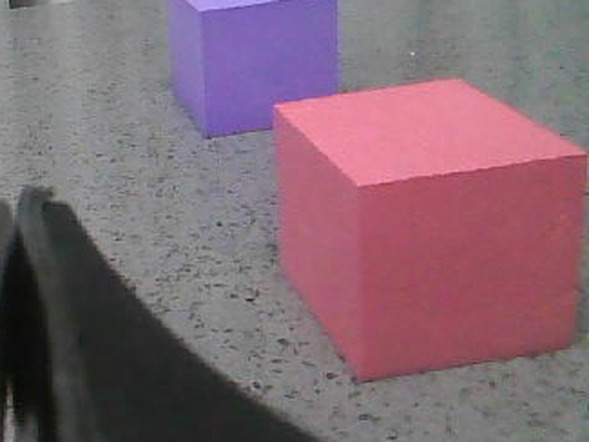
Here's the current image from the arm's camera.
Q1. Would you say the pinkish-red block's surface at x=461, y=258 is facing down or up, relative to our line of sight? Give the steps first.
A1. Normal (right, down, forward): (0.32, 0.46, -0.83)
Result: Down.

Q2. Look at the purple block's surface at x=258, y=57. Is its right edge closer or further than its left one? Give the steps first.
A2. Normal (right, down, forward): (0.34, 0.46, -0.82)
Result: Further.

